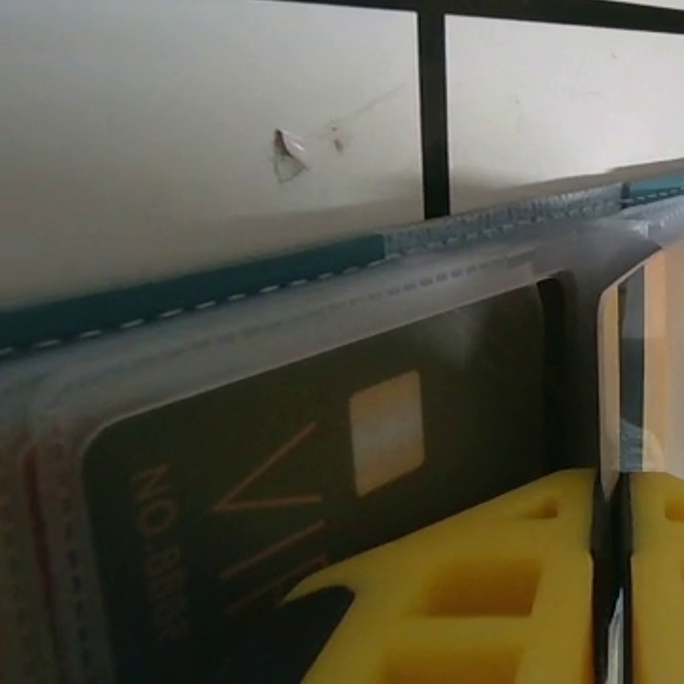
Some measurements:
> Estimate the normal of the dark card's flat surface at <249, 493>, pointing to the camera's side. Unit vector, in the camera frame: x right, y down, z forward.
(0.61, 0.11, -0.79)
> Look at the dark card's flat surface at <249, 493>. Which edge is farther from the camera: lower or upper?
the lower edge
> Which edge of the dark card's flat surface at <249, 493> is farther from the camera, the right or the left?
the right edge
